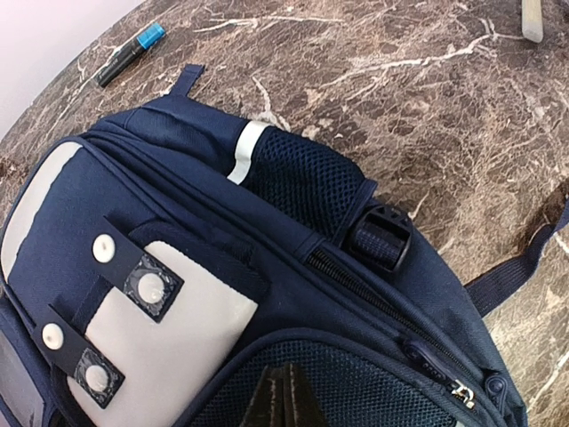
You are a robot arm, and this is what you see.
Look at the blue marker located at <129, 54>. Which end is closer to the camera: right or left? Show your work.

Ends: right <161, 26>; left <98, 83>
Axis, left to right (right, down, forward): (0.79, -0.60, -0.08)
Result: right

